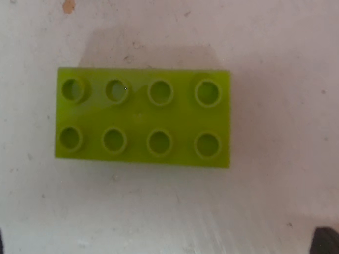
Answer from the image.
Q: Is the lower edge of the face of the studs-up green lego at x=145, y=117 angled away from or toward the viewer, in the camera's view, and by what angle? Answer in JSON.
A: {"direction": "away", "degrees": 6}
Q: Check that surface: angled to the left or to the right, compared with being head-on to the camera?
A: left
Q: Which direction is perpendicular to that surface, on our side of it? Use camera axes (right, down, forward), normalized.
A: (-0.09, 0.14, -0.99)
